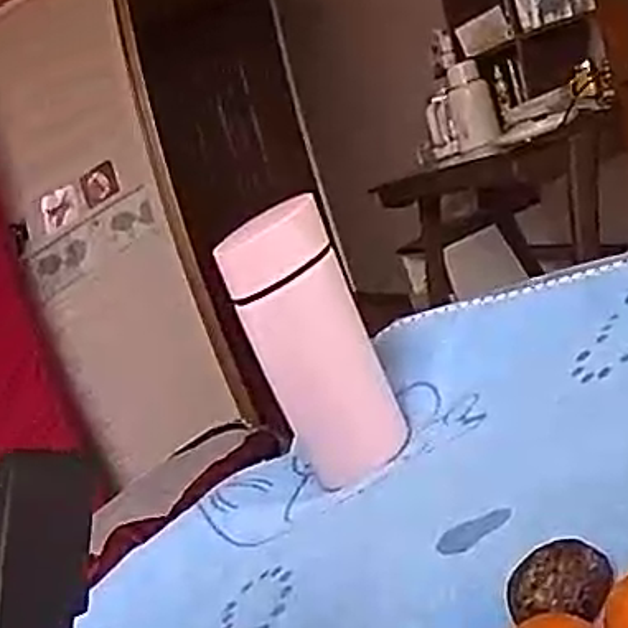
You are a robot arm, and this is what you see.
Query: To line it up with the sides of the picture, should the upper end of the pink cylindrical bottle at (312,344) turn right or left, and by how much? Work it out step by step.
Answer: Ends: upper (261,213); lower (370,473)
Result: Turn it right by 23 degrees
